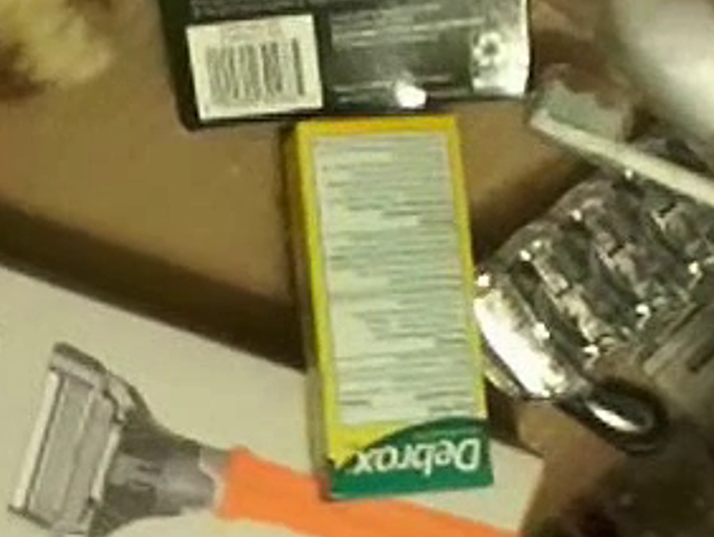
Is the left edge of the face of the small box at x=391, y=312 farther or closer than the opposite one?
closer
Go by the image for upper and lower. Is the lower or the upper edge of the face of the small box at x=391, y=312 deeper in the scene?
upper
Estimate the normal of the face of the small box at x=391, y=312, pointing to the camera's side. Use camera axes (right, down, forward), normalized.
(0.16, -0.17, -0.97)
